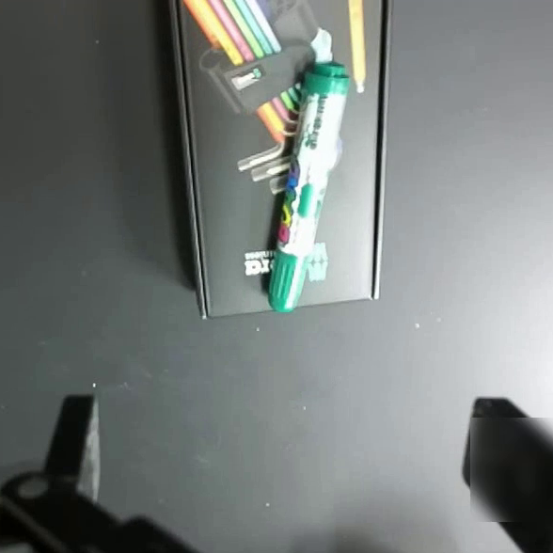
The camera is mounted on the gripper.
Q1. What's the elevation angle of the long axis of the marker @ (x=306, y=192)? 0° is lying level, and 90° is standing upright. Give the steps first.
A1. Ends: upper (x=334, y=62); lower (x=280, y=311)
Axis, lower to upper (right, down, forward): [0.18, -0.91, -0.38]
Up: [0.16, 0.39, -0.91]
Result: 1 degree

